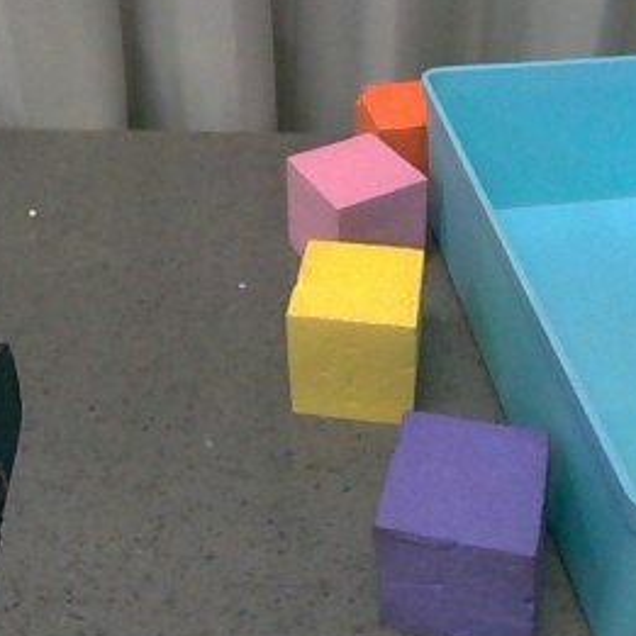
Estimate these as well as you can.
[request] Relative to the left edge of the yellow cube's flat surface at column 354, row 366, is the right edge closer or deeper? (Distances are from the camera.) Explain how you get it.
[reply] Normal (right, down, forward): [-0.17, 0.65, -0.74]
Result: closer
